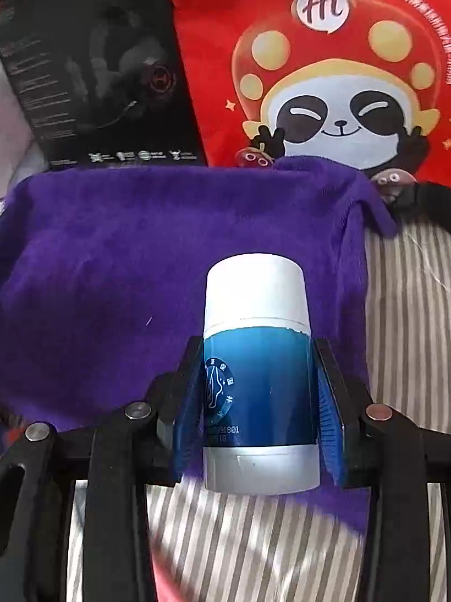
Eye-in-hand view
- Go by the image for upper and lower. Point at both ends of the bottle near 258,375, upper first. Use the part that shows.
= 255,253 and 262,494
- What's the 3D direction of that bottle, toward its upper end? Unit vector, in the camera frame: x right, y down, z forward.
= [0.01, -0.93, 0.36]
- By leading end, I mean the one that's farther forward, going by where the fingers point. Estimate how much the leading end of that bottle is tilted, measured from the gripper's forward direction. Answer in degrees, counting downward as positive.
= -47
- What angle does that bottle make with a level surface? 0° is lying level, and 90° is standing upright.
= 8 degrees
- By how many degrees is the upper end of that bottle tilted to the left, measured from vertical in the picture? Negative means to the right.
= 2
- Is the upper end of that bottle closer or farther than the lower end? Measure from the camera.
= farther
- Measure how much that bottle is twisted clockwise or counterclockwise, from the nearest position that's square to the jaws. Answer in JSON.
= {"direction": "CCW", "degrees": 2}
